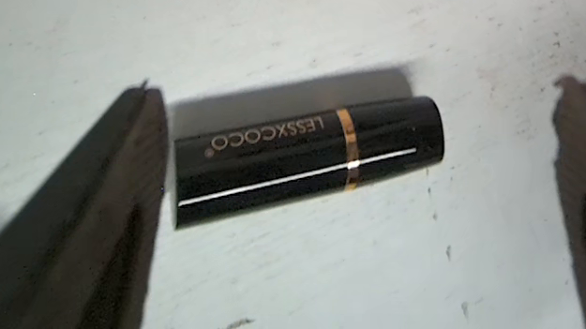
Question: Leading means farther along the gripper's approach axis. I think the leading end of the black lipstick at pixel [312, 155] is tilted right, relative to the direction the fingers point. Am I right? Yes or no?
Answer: yes

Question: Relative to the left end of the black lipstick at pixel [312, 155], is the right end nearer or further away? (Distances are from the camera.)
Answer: further away

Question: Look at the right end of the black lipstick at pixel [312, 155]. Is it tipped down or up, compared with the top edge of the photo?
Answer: up

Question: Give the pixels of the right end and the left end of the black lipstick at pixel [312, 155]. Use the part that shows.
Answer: [442, 124] and [174, 188]

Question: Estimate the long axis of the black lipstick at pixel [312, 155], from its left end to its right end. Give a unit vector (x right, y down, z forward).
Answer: (0.95, -0.16, 0.25)

